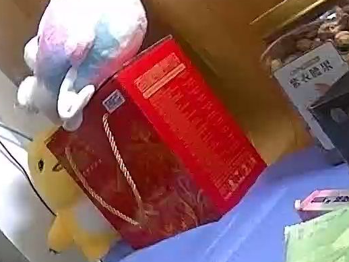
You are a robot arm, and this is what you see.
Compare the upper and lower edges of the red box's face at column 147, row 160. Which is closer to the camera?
Upper

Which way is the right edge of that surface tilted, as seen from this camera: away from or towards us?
Towards

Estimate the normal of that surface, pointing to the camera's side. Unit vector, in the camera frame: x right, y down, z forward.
(-0.55, 0.50, -0.67)

